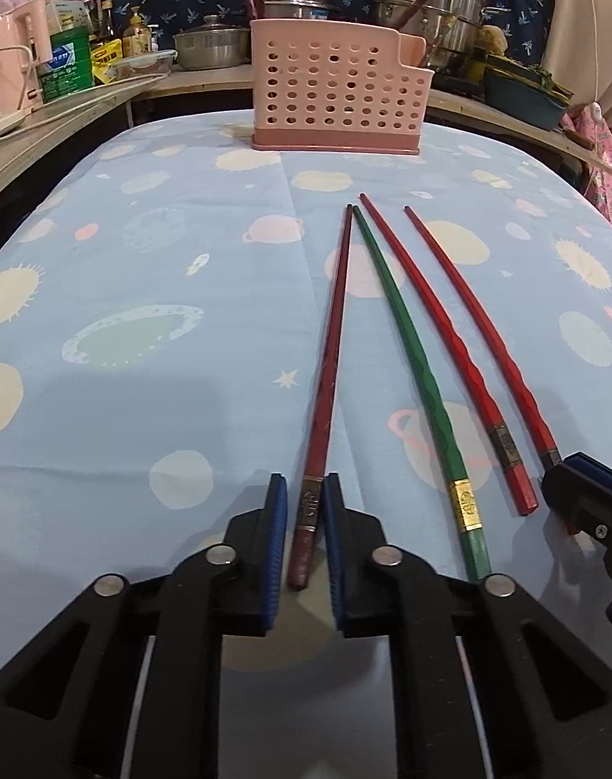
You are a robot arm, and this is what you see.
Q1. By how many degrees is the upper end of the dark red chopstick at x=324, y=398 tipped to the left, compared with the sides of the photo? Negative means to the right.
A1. -8

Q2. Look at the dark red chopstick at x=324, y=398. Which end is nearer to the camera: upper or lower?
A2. Lower.

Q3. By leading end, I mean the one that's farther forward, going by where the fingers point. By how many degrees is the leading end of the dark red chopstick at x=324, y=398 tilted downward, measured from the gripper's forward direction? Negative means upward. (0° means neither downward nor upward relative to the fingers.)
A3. -40

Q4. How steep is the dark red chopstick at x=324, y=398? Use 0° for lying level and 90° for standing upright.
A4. 0 degrees.

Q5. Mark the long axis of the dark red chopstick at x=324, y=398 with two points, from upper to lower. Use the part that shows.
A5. x=348, y=204 and x=296, y=591

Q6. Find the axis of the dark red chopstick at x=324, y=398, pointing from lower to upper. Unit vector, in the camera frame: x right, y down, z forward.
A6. (0.14, -0.82, 0.56)

